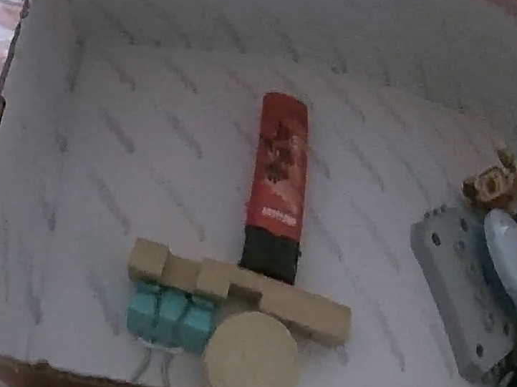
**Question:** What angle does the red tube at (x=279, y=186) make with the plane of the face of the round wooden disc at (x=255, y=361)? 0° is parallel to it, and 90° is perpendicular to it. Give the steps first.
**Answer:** Ends: upper (x=285, y=93); lower (x=265, y=278)
Axis, lower to upper (right, down, forward): x=0.16, y=-0.80, z=0.57
Other normal: x=0.24, y=-0.49, z=-0.83
Result: 3°

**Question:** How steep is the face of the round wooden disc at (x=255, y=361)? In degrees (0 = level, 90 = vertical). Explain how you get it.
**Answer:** Normal (right, down, forward): x=0.24, y=-0.49, z=-0.83
Up: x=0.20, y=-0.82, z=-0.54
Result: 25°

